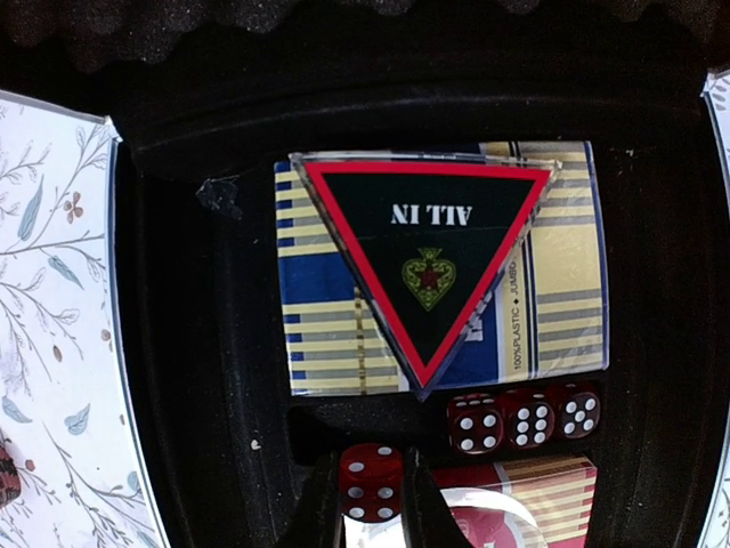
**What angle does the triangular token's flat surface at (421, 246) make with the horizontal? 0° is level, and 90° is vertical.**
1 deg

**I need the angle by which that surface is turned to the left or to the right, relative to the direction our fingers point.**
to the left by 5 deg

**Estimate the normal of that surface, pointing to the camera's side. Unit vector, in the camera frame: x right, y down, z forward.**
x=-0.09, y=0.00, z=-1.00

